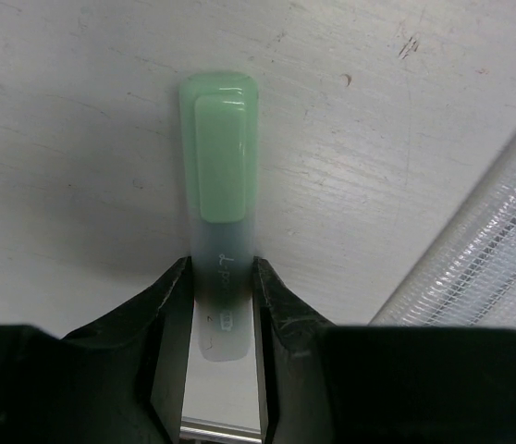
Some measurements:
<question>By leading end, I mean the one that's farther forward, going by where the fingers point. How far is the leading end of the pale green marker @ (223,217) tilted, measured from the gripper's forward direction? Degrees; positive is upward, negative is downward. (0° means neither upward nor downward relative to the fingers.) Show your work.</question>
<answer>Ends: upper (219,72); lower (227,360)
Axis, lower to upper (right, down, forward): (0.02, -0.85, -0.52)
Fingers: (-0.03, -0.77, 0.64)
Result: 71</answer>
